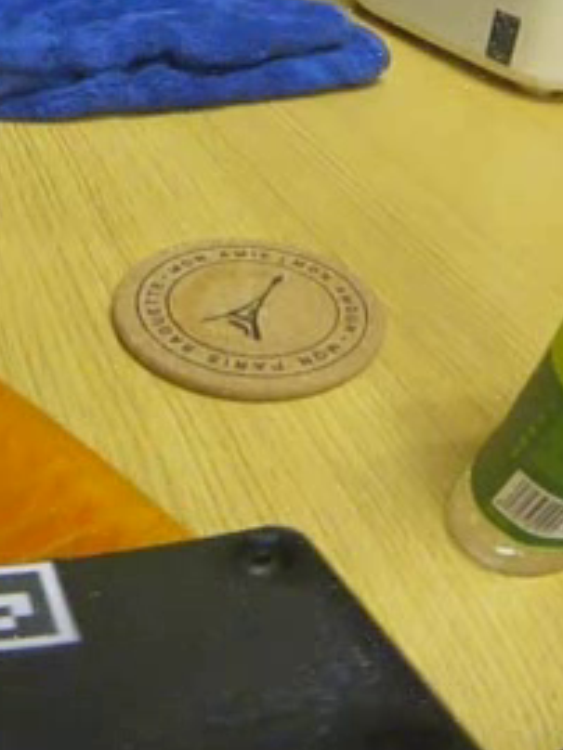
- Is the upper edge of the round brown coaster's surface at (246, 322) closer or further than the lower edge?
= further
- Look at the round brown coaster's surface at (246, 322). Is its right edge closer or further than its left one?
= further
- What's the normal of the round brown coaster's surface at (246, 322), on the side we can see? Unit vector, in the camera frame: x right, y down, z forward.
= x=0.23, y=-0.70, z=-0.67
